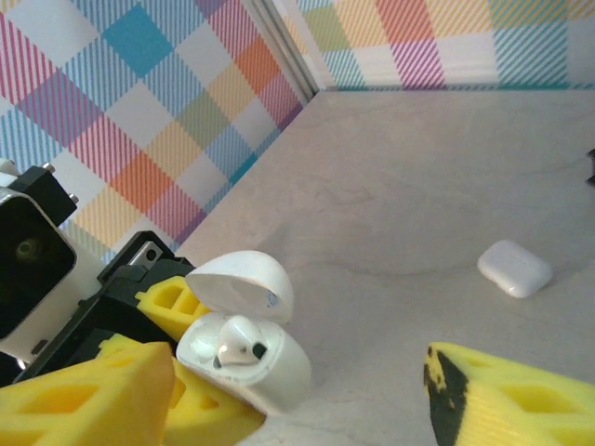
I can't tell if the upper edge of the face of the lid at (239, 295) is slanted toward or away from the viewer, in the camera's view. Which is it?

toward

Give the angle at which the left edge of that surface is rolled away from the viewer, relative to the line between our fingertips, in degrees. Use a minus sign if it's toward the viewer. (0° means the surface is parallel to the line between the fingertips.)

31

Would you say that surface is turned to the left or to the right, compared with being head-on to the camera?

left

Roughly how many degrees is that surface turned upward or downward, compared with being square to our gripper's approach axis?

14° down

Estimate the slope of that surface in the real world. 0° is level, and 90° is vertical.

71°

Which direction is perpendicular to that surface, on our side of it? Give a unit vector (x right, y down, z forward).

x=-0.50, y=0.56, z=-0.66

